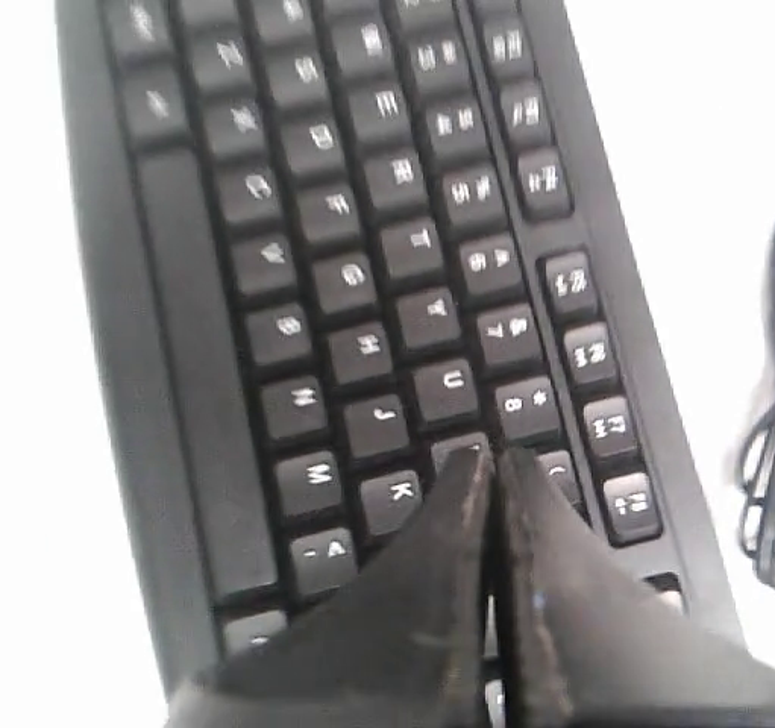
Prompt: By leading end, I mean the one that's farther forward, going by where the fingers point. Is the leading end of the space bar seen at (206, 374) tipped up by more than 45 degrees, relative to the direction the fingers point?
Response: yes

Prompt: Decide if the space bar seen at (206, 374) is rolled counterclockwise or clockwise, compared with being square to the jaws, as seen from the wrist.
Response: counterclockwise

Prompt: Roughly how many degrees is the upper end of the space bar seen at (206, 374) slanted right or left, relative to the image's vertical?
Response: 10 degrees left

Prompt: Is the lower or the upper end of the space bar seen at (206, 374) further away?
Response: upper

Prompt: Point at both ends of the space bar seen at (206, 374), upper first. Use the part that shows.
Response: (165, 151) and (244, 595)

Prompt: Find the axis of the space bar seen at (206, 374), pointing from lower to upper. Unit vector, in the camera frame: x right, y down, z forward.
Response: [-0.21, -0.97, 0.14]

